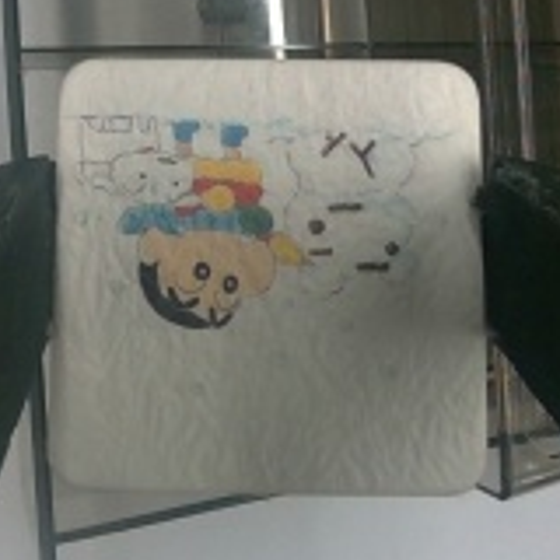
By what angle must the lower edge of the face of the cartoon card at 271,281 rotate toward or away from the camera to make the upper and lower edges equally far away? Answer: Turn it toward the camera by 3°
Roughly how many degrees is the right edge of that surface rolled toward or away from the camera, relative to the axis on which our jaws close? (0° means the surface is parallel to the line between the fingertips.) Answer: Toward by 1°
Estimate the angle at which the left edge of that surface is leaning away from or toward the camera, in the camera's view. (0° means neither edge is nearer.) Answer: Toward by 5°
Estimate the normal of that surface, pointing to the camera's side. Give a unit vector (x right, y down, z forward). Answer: (0.10, 0.05, -0.99)
